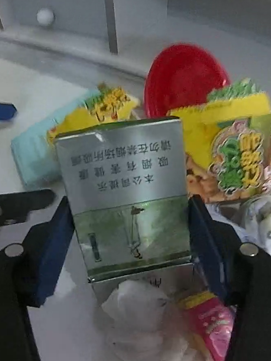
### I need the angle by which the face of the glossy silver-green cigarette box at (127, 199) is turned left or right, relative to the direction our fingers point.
7 deg right

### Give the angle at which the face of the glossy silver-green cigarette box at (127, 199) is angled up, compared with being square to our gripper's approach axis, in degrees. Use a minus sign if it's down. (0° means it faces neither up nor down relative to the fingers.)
10

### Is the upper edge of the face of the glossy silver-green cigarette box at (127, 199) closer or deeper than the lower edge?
closer

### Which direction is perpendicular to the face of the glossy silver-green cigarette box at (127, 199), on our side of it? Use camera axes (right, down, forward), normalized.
[0.14, 0.24, -0.96]

